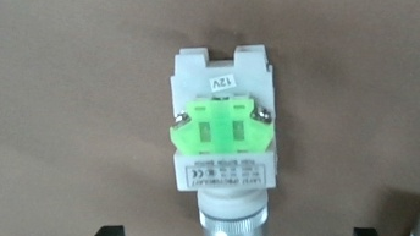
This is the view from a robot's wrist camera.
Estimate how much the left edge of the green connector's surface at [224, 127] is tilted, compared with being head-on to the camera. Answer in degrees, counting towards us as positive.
-7
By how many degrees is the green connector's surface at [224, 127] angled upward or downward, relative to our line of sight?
16 degrees downward
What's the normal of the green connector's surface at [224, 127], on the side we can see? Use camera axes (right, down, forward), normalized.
(-0.15, 0.26, -0.95)
